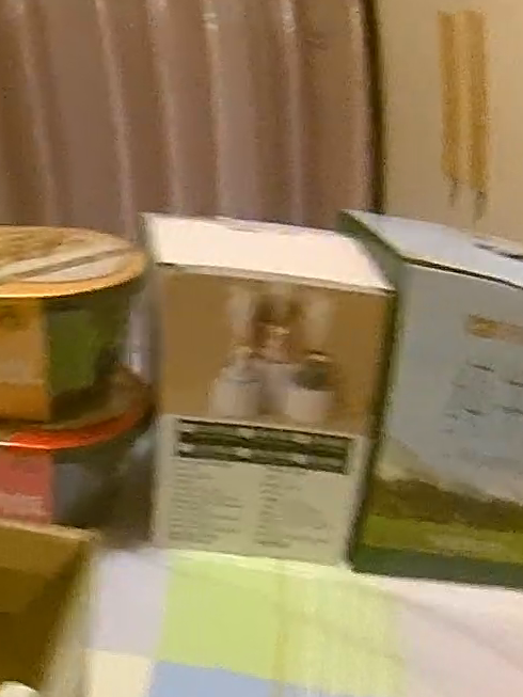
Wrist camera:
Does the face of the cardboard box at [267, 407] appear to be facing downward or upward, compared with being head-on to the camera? down
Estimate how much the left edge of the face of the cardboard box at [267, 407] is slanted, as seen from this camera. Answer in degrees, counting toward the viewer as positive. 10
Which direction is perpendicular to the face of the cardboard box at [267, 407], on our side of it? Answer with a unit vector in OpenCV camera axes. (0.15, 0.36, -0.92)
